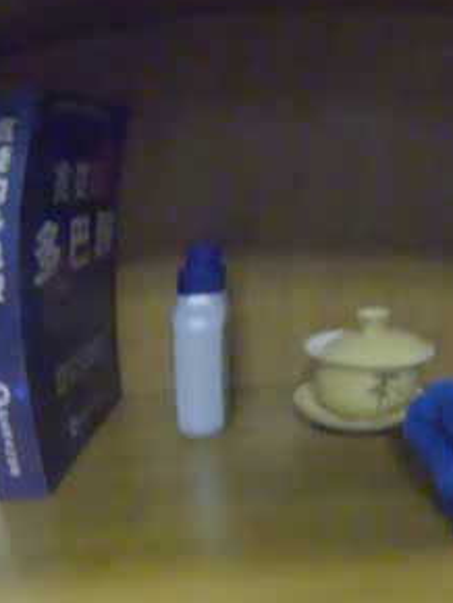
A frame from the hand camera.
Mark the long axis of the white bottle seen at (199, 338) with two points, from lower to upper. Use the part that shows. (204, 436) and (201, 241)
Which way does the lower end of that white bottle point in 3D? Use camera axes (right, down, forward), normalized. [0.04, 0.99, 0.13]
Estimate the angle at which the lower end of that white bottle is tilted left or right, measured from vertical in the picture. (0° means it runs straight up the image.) Right by 1°
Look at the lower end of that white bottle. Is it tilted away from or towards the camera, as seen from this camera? Away
